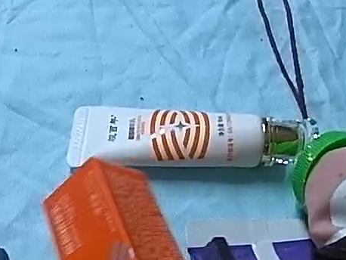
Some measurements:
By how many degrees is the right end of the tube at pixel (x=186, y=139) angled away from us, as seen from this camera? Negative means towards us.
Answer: -1
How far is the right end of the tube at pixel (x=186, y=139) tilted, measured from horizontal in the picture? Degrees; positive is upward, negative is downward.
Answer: -2
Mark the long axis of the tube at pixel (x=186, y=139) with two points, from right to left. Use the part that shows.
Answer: (x=304, y=144) and (x=67, y=135)
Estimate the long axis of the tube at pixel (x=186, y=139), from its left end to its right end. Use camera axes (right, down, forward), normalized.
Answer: [1.00, 0.04, -0.04]
